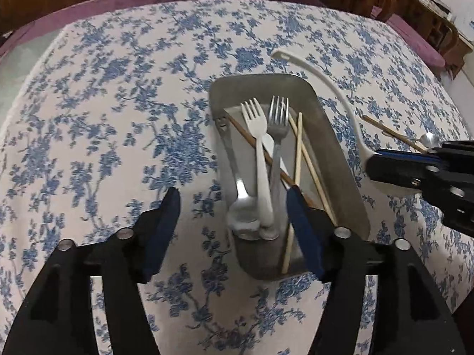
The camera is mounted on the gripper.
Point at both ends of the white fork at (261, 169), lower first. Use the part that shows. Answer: (268, 240) and (252, 98)
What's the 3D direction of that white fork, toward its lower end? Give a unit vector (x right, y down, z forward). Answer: [0.04, 0.90, -0.44]
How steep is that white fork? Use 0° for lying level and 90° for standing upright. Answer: 4°.
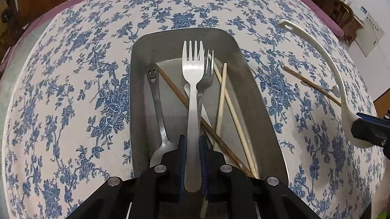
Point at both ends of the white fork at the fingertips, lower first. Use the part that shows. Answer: (192, 192) and (193, 40)
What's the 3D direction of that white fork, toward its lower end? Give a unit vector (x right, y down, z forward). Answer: [0.00, 0.94, -0.35]
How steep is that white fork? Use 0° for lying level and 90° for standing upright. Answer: 3°.
